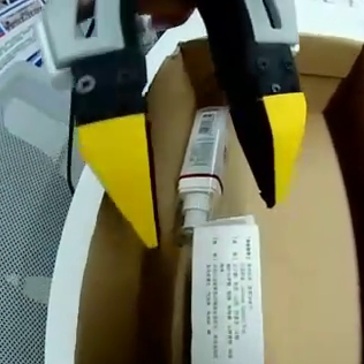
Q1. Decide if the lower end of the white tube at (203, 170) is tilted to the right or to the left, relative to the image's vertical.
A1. To the left

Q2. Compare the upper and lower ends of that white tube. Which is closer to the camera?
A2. The lower end

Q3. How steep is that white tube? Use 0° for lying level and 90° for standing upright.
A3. 4°

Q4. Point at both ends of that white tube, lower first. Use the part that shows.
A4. (191, 236) and (217, 106)

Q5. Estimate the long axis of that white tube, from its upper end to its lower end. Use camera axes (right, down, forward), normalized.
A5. [-0.18, 0.84, -0.51]

